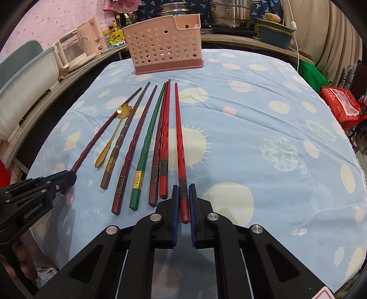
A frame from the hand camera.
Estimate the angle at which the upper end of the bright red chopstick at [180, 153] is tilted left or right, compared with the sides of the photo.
Left by 4 deg.
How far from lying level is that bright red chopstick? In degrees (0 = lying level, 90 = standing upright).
1 deg.
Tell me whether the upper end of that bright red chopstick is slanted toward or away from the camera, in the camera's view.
Away.
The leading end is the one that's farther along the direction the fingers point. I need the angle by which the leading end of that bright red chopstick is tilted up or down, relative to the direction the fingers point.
Up by 38 deg.
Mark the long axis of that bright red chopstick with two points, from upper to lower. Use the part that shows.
[176, 82] and [185, 223]
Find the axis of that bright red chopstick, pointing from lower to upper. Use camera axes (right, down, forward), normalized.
[-0.07, -0.78, 0.63]
